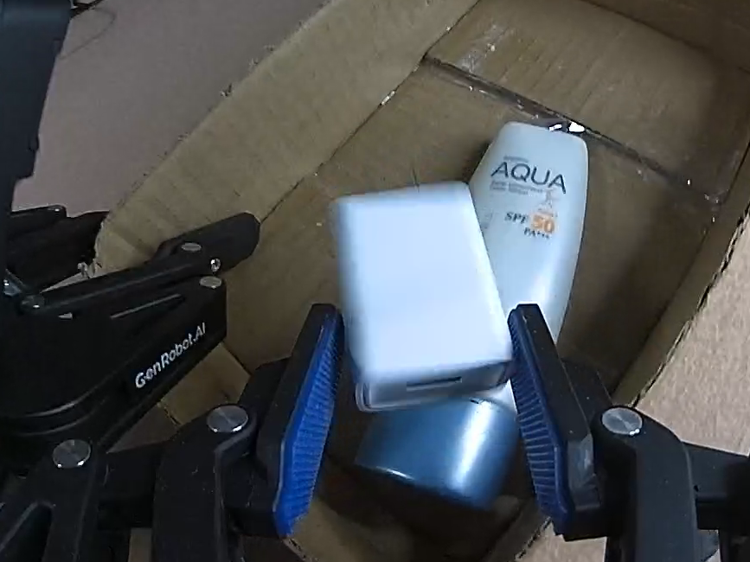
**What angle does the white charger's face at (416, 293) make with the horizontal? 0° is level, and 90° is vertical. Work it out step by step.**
Normal (right, down, forward): [0.02, -0.38, -0.92]
Up: [-0.26, -0.36, -0.90]
Result: 16°

